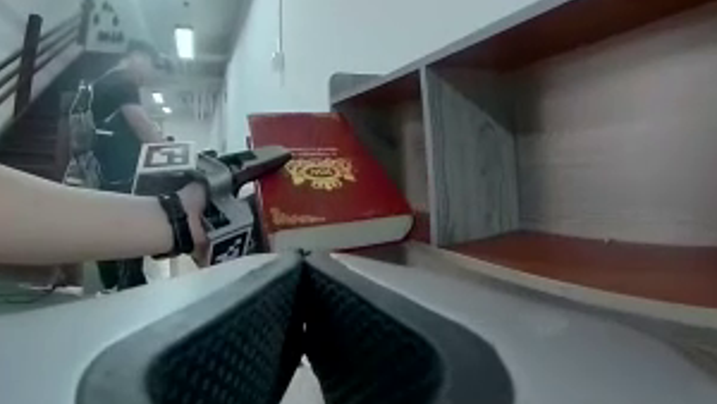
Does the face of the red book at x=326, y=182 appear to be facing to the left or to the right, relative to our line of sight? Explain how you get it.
Normal (right, down, forward): [0.19, -0.75, -0.63]
Result: To the right
